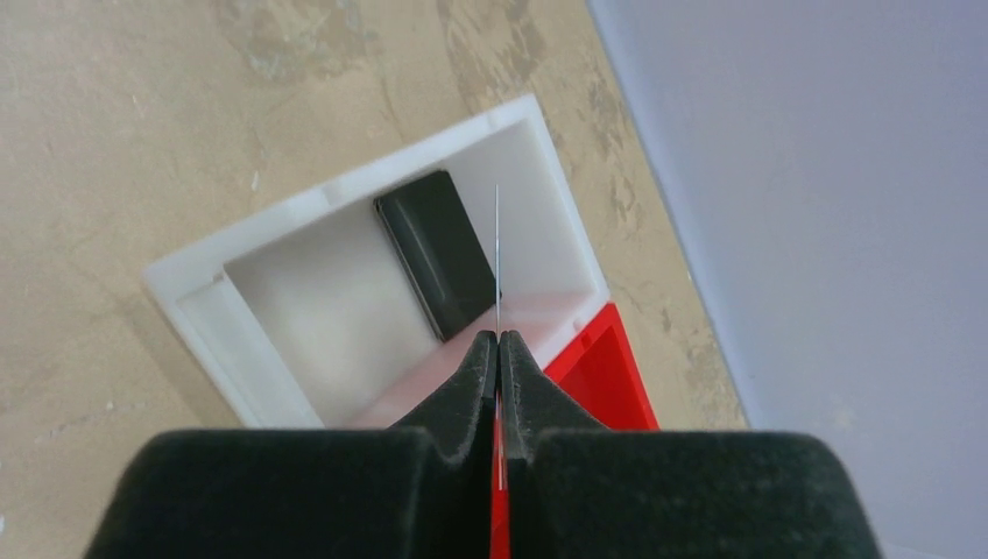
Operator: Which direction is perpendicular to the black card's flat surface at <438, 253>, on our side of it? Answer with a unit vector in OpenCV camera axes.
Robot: x=0.65, y=-0.07, z=-0.75
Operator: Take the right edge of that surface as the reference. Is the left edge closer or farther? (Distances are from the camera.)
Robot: closer
